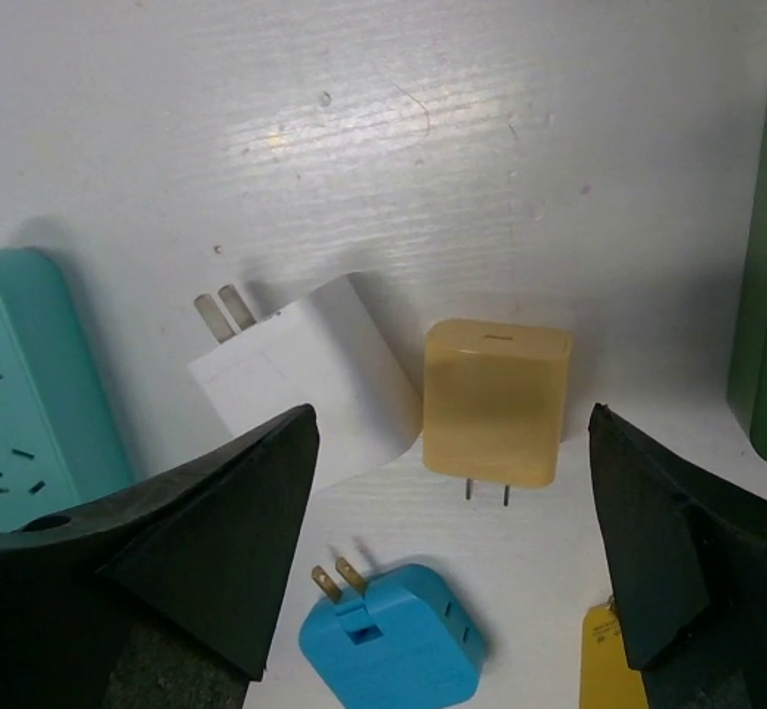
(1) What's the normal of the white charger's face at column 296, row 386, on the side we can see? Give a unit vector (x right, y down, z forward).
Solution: [-0.32, 0.33, -0.89]
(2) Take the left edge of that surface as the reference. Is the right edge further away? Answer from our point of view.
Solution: No
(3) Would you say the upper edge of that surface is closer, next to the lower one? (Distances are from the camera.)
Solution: Yes
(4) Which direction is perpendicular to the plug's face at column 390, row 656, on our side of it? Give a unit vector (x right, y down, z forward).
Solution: [-0.34, 0.33, -0.88]
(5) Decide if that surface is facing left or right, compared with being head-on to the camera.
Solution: Left
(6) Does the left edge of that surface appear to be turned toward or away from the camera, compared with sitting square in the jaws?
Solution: Away
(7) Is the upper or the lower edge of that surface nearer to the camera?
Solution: Upper
